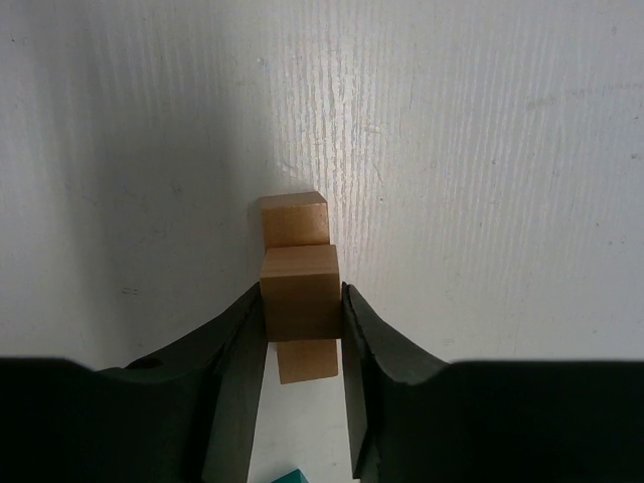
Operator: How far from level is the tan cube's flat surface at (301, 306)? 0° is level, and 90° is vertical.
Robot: 10°
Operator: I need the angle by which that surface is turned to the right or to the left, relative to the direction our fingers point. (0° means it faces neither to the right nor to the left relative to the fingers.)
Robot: 1° right
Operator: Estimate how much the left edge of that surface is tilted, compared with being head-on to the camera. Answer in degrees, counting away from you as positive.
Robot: 3
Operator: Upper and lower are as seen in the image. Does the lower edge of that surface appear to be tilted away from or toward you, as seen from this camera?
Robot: away
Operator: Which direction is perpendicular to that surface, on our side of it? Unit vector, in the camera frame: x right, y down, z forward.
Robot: [0.01, 0.35, -0.94]
